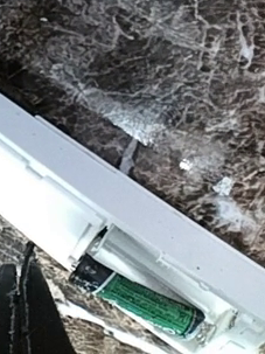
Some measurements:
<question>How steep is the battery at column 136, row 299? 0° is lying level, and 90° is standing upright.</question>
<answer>4 degrees</answer>
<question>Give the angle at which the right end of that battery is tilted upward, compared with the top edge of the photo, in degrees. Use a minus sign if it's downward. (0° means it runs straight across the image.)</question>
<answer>-26</answer>
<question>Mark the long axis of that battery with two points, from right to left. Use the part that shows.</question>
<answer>column 199, row 328 and column 75, row 268</answer>
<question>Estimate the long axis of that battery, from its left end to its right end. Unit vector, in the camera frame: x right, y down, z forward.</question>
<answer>[0.90, 0.41, -0.13]</answer>
